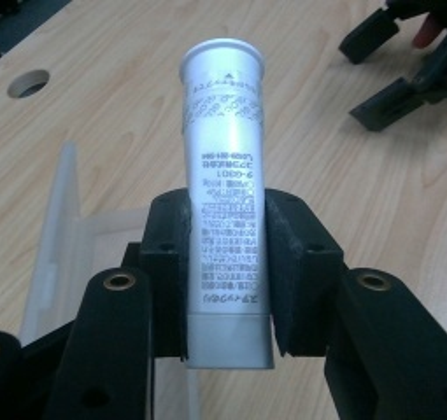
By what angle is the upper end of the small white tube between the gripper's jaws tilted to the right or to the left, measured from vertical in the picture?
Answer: Left by 2°.
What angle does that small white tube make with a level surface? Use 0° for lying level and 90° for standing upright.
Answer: 19°.
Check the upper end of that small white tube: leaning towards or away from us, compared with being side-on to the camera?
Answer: Away.
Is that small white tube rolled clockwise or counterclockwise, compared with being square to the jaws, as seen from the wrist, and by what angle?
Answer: CCW by 1°.
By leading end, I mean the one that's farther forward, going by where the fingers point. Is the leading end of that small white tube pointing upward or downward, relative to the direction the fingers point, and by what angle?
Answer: Up by 56°.
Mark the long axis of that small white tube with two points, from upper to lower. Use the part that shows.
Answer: column 220, row 38 and column 234, row 368
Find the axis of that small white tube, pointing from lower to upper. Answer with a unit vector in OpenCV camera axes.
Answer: [-0.04, -0.96, 0.27]
